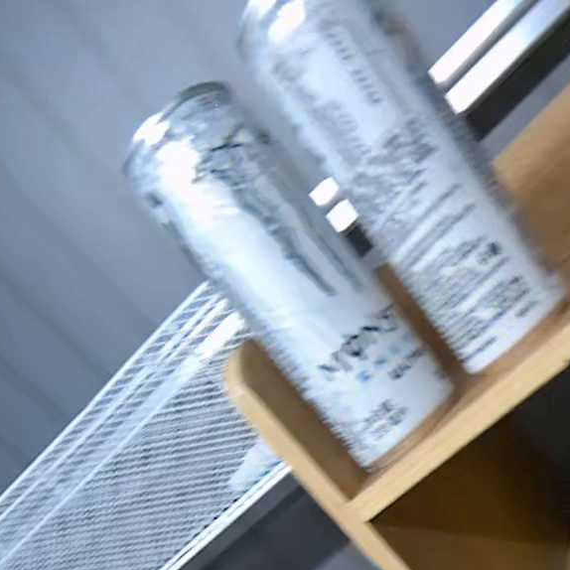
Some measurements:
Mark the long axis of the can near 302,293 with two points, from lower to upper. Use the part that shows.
412,439 and 162,107
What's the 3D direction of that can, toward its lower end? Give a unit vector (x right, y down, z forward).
(0.61, 0.77, -0.17)
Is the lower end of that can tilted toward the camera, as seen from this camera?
yes
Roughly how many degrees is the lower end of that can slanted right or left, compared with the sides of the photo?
right by 37°
